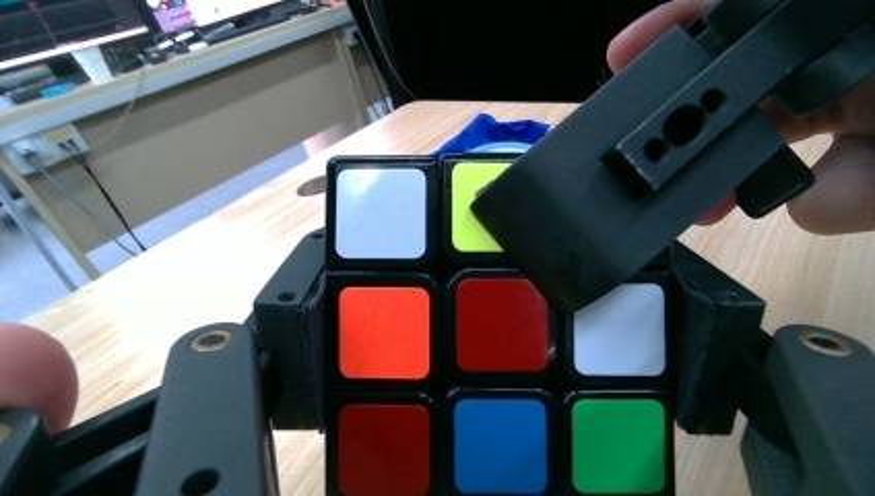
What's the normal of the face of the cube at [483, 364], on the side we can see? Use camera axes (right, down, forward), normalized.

(-0.06, -0.02, -1.00)

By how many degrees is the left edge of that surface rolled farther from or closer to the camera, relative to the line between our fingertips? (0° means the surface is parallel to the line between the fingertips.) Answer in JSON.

{"direction": "farther", "degrees": 4}

